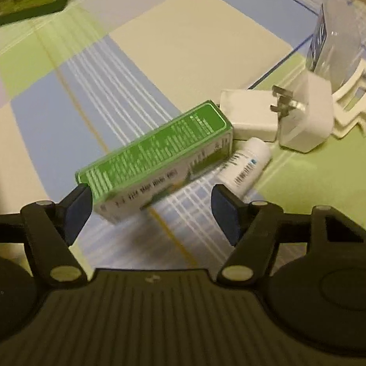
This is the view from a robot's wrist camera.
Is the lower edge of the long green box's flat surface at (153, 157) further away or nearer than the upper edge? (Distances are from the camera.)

nearer

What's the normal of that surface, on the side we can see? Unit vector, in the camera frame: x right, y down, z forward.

(-0.08, -0.28, -0.96)

